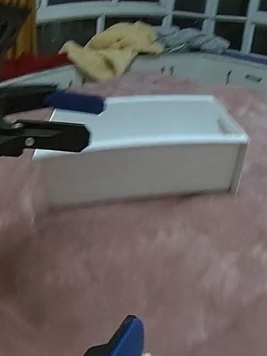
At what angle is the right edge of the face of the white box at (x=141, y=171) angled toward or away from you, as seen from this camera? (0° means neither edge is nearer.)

8 degrees away

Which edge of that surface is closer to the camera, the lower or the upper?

upper

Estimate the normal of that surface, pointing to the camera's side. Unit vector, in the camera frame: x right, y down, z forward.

[0.09, 0.64, -0.76]

